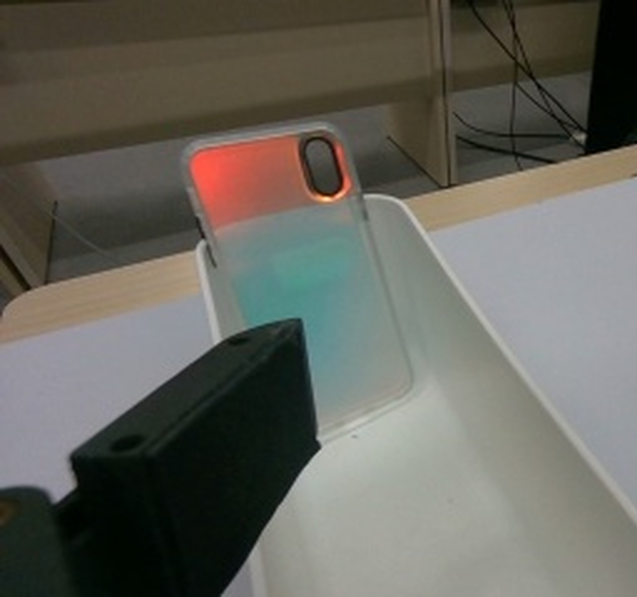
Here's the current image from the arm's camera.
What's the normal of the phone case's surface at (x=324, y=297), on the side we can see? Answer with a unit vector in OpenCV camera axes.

(0.12, 0.15, -0.98)

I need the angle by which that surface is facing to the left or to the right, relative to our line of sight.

8° to the right

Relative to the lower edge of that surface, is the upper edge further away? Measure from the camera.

no

